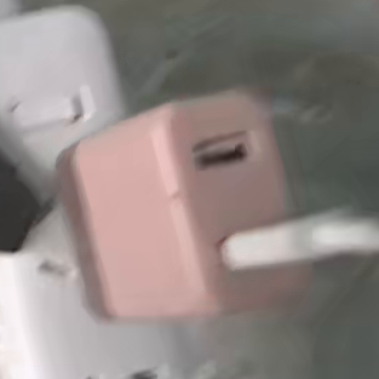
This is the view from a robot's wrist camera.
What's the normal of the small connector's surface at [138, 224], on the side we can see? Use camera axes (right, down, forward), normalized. x=-0.48, y=0.16, z=-0.86
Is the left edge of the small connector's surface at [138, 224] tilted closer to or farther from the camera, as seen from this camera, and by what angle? farther by 32°
